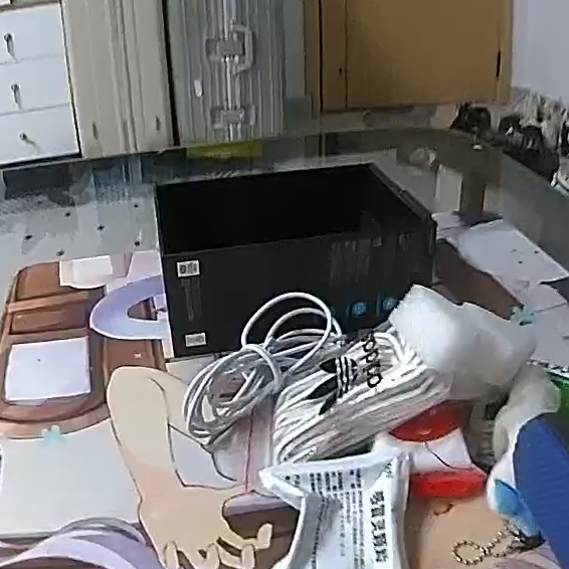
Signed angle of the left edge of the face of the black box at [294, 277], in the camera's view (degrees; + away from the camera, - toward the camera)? -16
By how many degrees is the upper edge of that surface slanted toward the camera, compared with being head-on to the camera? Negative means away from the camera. 30
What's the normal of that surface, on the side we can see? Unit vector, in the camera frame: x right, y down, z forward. [0.23, 0.49, -0.84]
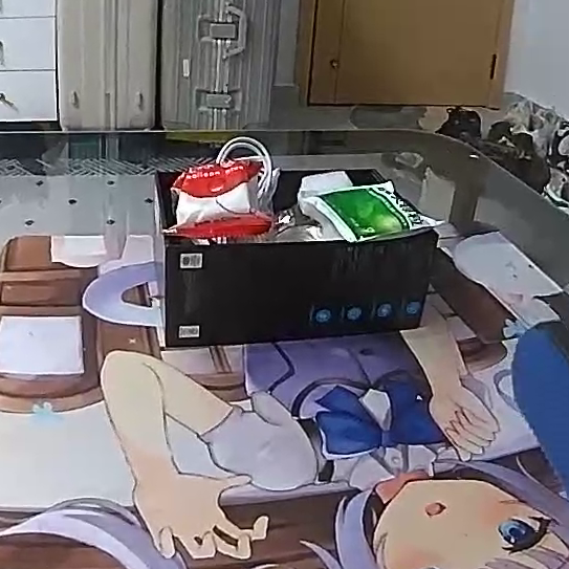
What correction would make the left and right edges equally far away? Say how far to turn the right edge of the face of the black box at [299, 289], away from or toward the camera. Turn it 18 degrees toward the camera.
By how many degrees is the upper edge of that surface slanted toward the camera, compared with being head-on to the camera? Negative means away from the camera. 33
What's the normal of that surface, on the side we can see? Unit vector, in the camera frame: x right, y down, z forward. [0.24, 0.52, -0.82]
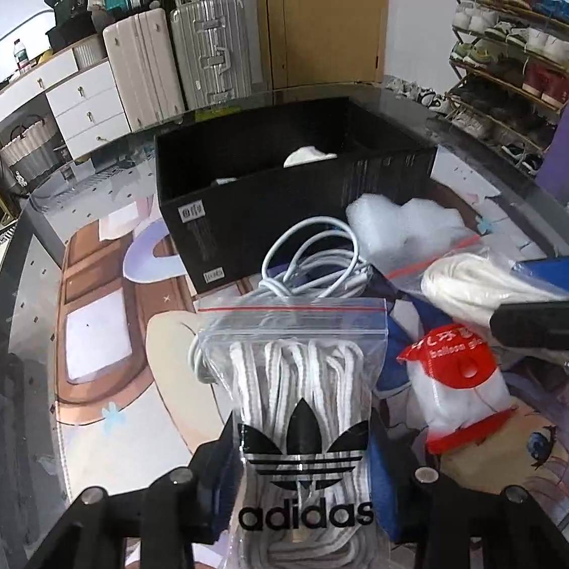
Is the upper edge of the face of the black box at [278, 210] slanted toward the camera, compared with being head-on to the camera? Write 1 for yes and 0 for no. 1
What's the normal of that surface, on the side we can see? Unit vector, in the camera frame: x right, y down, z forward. [0.36, 0.70, -0.61]
